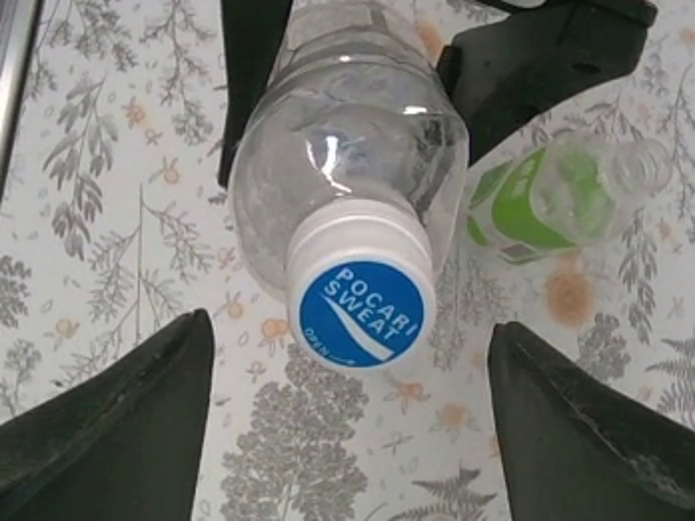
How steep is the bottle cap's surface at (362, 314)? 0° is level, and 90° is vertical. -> 39°
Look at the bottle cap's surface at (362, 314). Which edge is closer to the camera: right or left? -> Left
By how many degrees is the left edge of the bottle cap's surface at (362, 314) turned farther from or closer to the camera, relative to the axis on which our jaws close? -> Closer by 7°
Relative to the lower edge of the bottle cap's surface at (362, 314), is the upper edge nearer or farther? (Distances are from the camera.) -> Nearer
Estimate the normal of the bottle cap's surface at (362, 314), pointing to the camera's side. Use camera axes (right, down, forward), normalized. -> [0.10, 0.45, -0.89]
